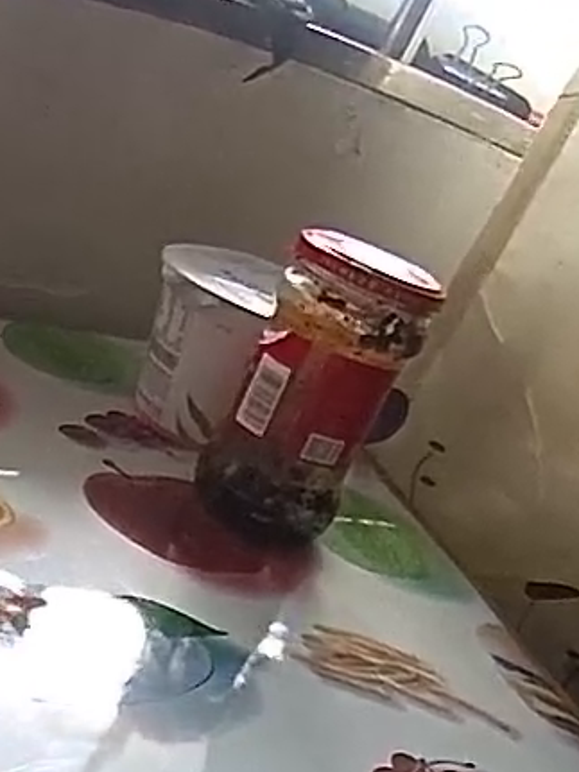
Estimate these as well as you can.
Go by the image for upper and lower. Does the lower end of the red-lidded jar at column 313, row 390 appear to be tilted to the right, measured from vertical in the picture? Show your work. Ends: lower column 250, row 535; upper column 377, row 247
Result: No
